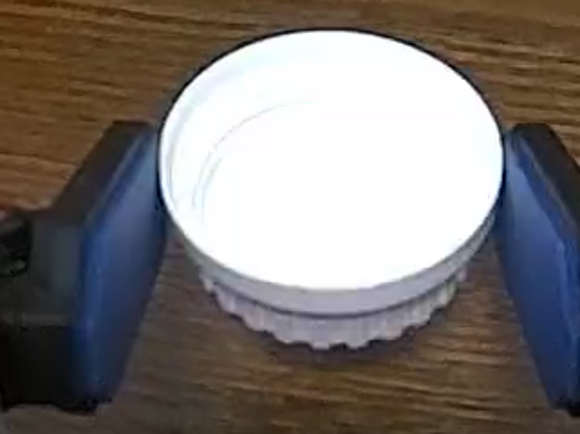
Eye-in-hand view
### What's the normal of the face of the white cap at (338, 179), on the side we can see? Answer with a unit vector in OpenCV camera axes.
[0.03, -0.62, -0.79]

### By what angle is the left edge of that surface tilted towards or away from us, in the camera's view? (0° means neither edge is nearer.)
4° towards

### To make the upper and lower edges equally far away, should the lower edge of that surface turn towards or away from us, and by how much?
turn it 40° away from us

